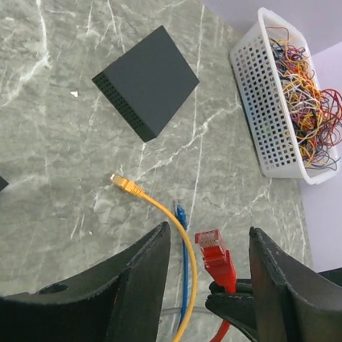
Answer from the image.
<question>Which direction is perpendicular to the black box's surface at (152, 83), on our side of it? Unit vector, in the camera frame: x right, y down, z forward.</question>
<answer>x=0.68, y=-0.25, z=-0.69</answer>
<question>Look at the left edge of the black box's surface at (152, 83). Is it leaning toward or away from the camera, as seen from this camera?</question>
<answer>Toward</answer>
